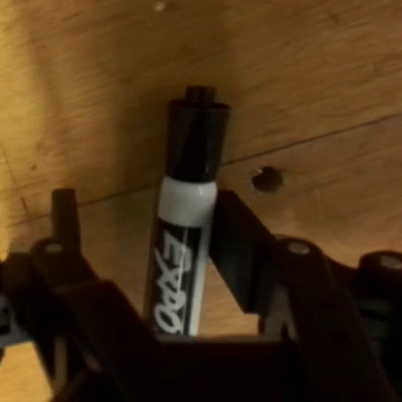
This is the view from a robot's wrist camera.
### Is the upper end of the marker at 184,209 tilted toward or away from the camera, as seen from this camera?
toward

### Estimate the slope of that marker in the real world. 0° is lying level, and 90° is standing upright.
5 deg

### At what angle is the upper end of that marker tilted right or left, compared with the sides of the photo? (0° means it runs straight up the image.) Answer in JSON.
{"direction": "right", "degrees": 9}

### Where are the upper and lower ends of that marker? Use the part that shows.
203,86 and 165,336

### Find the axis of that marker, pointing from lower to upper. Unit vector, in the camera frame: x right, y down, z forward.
x=0.16, y=-0.96, z=-0.21

